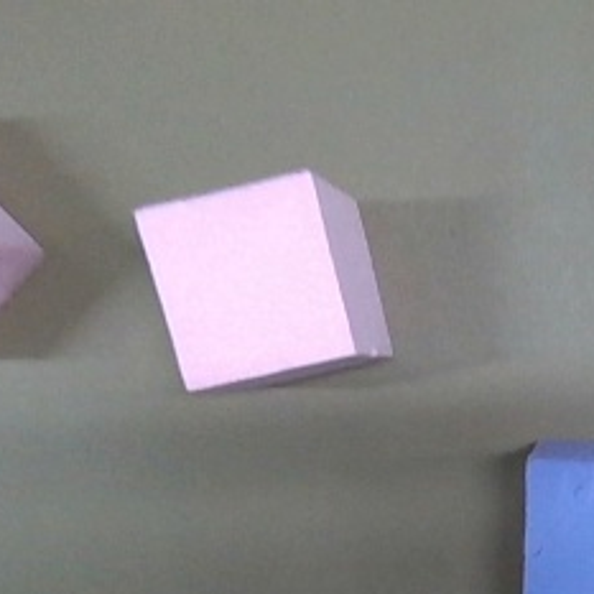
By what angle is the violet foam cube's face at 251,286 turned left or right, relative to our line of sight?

19° left

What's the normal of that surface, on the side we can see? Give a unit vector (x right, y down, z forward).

[-0.29, -0.03, -0.96]

